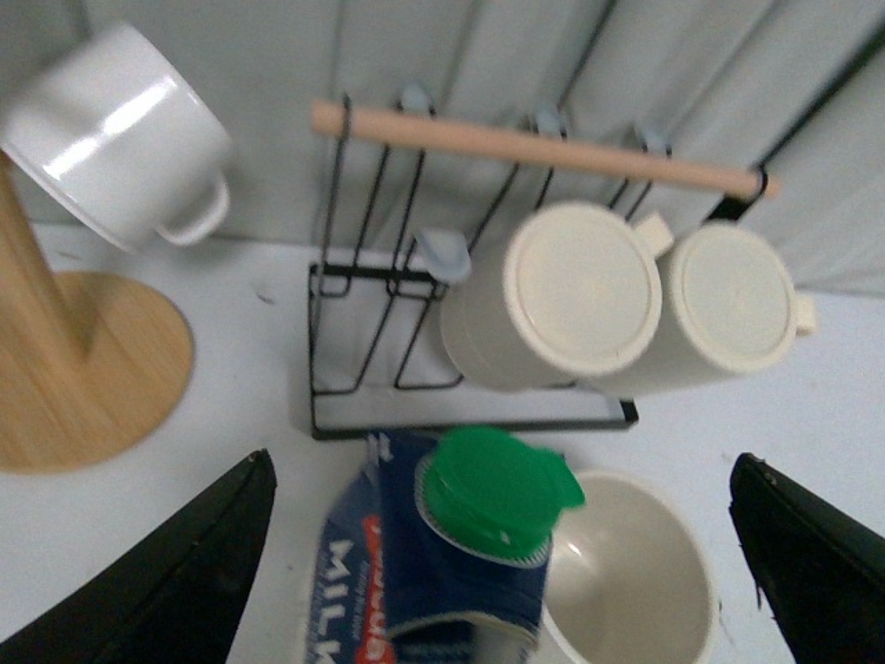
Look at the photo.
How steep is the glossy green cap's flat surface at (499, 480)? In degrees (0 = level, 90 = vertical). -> 17 deg
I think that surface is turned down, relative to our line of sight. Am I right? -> no
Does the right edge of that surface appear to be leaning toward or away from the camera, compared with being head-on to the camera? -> away
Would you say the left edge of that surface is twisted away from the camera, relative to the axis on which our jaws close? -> no
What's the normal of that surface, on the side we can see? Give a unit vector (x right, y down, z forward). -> x=0.31, y=-0.76, z=-0.57
